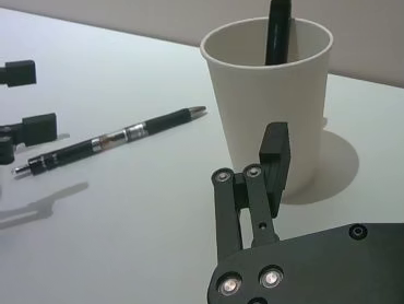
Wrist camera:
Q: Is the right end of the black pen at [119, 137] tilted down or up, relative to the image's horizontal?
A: Up
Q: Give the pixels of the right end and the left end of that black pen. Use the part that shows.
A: [206, 108] and [13, 172]
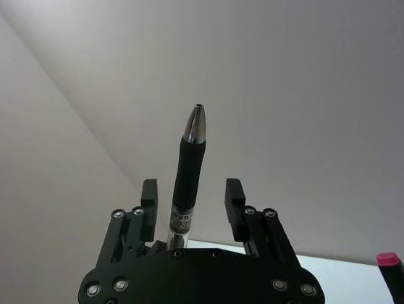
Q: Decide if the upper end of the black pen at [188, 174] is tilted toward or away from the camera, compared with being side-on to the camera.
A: Toward
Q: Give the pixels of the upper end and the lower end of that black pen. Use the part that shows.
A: [200, 104] and [176, 250]
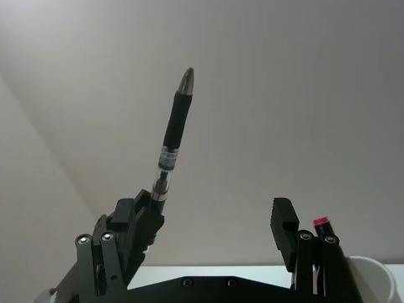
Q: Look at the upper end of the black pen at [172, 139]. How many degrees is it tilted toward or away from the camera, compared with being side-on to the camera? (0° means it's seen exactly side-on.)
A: Toward by 24 degrees
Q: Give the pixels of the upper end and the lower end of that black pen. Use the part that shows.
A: [190, 68] and [155, 211]
